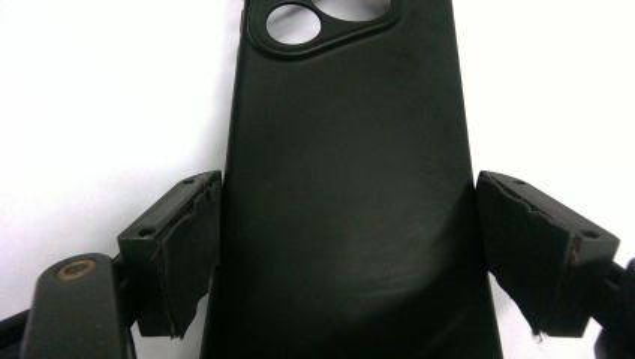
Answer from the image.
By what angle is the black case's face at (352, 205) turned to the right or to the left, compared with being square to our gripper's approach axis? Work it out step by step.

Normal (right, down, forward): (-0.01, -0.28, -0.96)
Fingers: (0.00, -0.30, 0.95)
Result: 0 degrees

